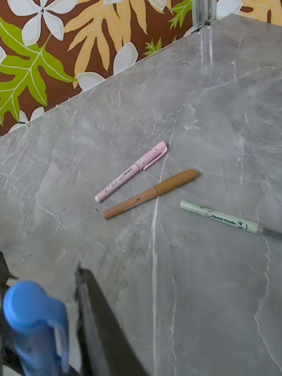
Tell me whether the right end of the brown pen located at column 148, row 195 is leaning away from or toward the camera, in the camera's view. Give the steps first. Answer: Ends: right column 197, row 171; left column 102, row 217
Axis, left to right (right, down, forward): x=0.88, y=-0.44, z=0.17
Result: Away.
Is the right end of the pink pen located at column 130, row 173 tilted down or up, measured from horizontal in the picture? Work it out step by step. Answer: Ends: right column 167, row 144; left column 95, row 200
Result: Up.
